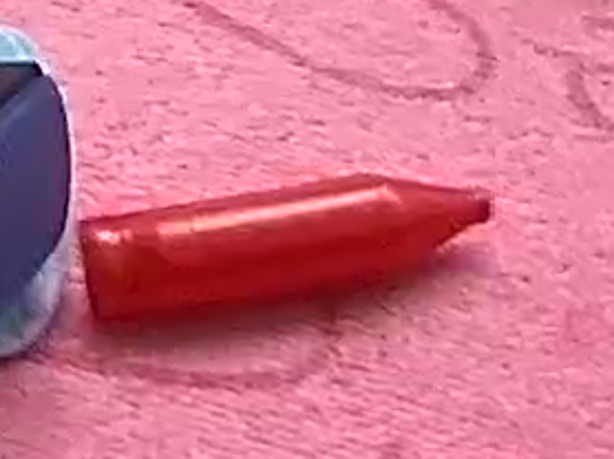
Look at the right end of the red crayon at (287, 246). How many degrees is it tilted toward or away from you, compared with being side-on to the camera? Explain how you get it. Ends: right (490, 208); left (83, 278)
Axis, left to right (right, down, forward): (0.96, -0.17, 0.24)
Result: Away by 13 degrees
